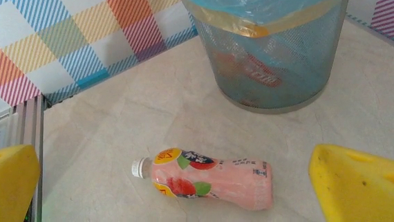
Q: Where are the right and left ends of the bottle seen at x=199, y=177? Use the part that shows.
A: x=272, y=190 and x=132, y=165
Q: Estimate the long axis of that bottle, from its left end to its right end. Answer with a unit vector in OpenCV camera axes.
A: x=0.97, y=0.08, z=-0.25
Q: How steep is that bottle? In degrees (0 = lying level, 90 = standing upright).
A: 3 degrees
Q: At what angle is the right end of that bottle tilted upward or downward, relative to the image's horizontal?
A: 10 degrees downward
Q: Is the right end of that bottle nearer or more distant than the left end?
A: nearer
